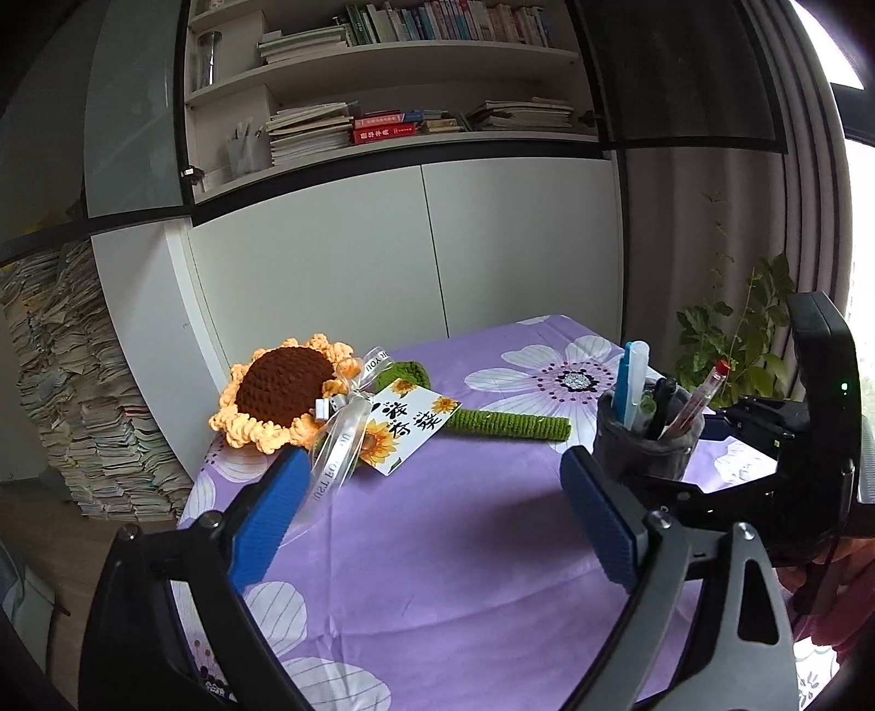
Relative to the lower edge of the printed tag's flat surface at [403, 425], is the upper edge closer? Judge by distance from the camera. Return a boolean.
false

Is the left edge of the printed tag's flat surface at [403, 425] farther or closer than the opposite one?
farther

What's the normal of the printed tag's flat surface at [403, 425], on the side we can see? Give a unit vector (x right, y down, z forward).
[-0.10, -0.84, -0.54]

